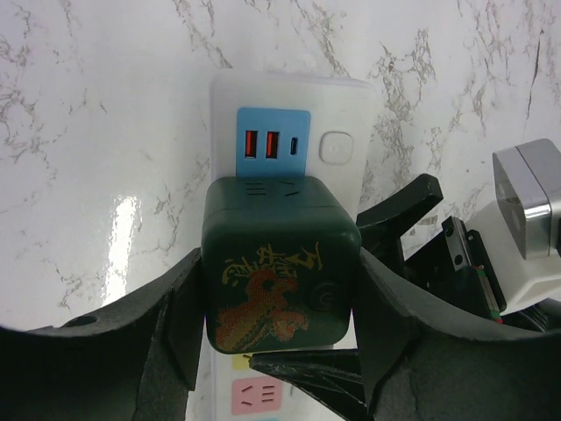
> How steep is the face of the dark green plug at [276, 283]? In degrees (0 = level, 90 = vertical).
17 degrees
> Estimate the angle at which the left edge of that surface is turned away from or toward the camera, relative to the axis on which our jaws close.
toward by 9 degrees
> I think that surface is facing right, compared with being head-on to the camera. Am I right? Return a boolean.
true
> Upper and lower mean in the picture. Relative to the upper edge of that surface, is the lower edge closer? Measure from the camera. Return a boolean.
false
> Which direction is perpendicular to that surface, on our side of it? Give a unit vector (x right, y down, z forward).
x=0.15, y=0.33, z=-0.93
